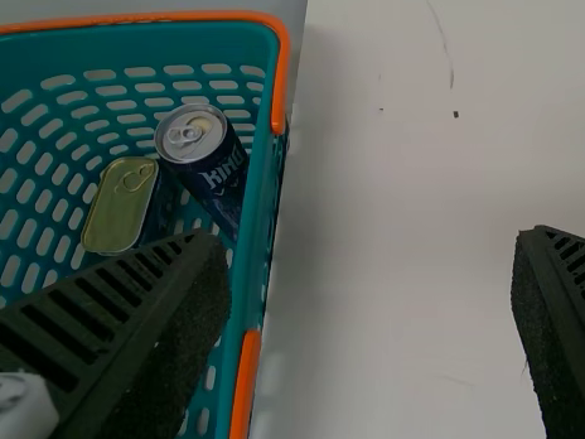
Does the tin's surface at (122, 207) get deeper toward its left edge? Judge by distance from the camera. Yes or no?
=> Yes.
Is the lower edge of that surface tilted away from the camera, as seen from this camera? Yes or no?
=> No.
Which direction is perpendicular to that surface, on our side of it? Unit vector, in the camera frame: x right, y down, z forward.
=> (-0.31, -0.43, -0.85)
